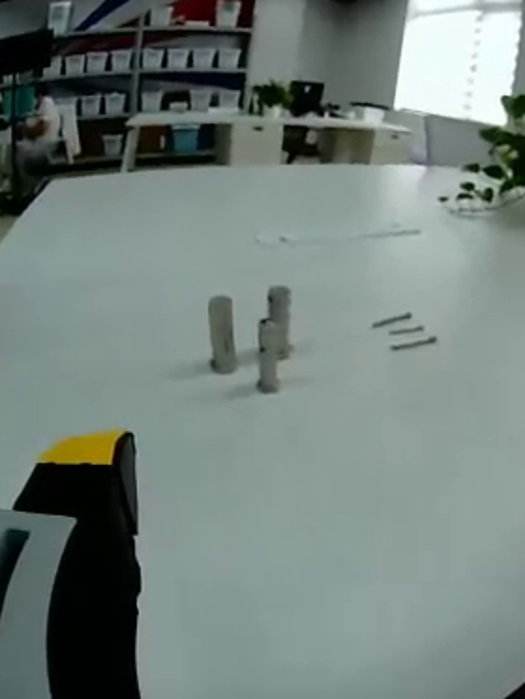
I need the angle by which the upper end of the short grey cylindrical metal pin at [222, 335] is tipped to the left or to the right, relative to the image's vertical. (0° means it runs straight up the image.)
4° left
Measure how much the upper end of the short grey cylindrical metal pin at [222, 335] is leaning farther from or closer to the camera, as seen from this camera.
34° closer
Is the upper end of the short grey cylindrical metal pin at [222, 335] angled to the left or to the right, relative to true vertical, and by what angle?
0°
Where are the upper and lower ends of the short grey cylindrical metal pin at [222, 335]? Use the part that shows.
[219, 296] and [225, 374]
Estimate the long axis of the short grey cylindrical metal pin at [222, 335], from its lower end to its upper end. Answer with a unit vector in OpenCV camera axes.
x=0.00, y=-0.81, z=-0.58
